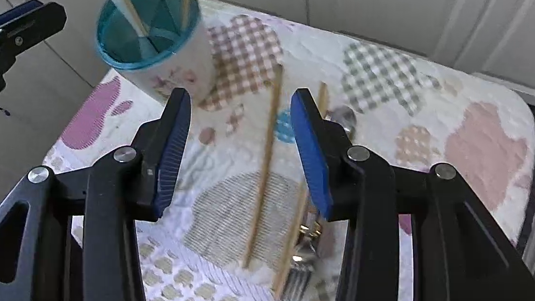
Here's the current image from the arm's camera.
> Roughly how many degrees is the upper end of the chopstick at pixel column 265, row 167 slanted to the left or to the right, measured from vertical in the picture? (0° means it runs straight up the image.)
9° right
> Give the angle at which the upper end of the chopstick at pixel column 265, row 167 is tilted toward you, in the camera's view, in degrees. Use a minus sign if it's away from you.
-13
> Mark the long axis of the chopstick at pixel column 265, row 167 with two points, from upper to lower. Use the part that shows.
column 279, row 64 and column 246, row 268
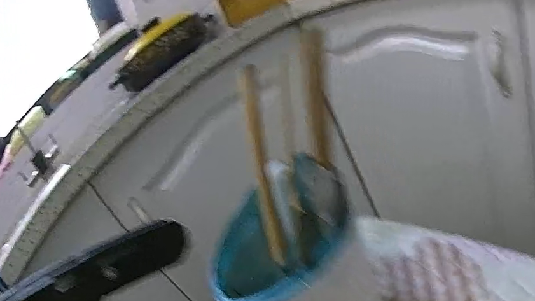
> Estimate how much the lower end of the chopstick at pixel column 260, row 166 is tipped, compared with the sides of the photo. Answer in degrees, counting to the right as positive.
9
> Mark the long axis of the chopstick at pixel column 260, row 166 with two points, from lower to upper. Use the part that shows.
column 281, row 267 and column 248, row 64
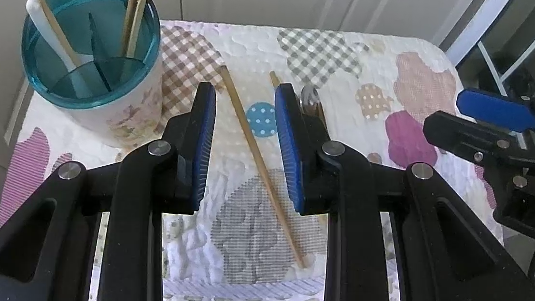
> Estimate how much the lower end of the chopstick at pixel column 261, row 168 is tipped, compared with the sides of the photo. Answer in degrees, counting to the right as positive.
22
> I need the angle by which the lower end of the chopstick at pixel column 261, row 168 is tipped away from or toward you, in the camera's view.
13° toward
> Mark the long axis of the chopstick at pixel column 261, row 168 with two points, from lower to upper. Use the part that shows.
column 303, row 267 and column 222, row 65
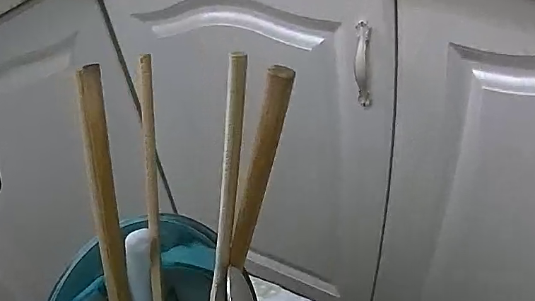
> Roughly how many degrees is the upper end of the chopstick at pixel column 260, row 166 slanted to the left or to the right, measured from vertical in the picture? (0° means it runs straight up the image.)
14° right
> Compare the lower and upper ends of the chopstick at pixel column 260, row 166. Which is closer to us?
upper
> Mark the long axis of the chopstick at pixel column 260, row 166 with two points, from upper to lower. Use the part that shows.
column 284, row 66 and column 234, row 266
